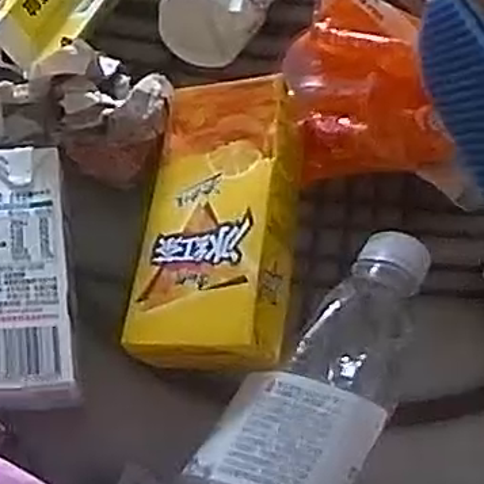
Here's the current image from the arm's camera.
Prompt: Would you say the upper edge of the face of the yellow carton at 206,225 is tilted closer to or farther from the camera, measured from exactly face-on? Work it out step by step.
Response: Normal (right, down, forward): x=-0.32, y=-0.41, z=-0.85
Result: Farther.

